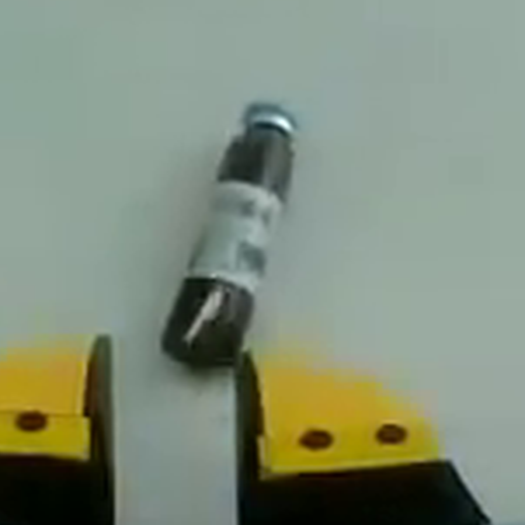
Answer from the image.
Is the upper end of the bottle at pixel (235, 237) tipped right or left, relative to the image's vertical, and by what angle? 18° right.
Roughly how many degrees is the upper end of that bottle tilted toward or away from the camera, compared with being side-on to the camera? 23° away.
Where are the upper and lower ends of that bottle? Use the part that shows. (276, 106) and (192, 367)
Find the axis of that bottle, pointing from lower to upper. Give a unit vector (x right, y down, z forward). (0.26, -0.90, 0.36)
